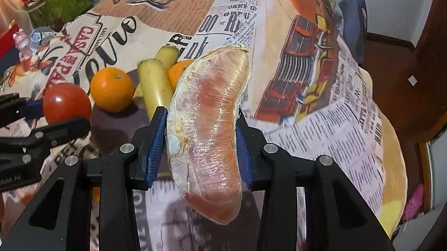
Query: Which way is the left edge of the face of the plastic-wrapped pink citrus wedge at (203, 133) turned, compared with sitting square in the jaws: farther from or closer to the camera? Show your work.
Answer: Normal (right, down, forward): x=-0.05, y=-0.15, z=-0.99
Line between the fingertips: x=0.99, y=-0.02, z=0.14
Result: farther from the camera
